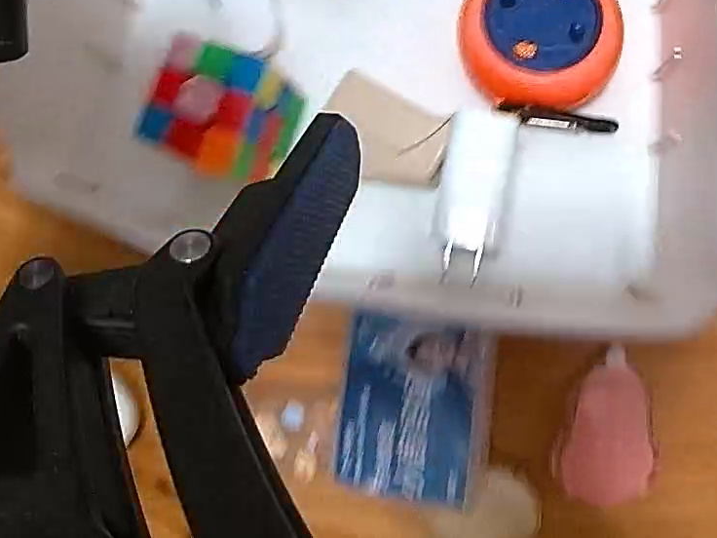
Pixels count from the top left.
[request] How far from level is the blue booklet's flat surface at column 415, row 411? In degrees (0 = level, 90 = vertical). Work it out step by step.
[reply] Normal (right, down, forward): x=-0.34, y=-0.18, z=-0.92
Up: x=-0.23, y=0.00, z=-0.97
Result: 12°
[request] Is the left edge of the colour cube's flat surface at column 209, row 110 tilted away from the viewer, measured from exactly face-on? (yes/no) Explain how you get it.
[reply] Normal (right, down, forward): x=-0.22, y=-0.02, z=-0.97
Result: Yes
